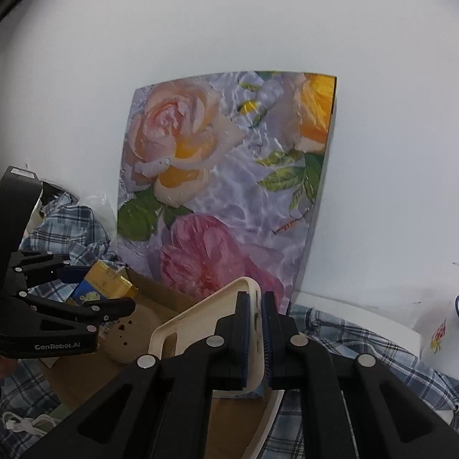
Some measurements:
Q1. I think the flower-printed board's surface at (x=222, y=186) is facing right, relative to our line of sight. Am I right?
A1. No

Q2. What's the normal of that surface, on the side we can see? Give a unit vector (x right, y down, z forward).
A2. [-0.45, 0.17, -0.88]

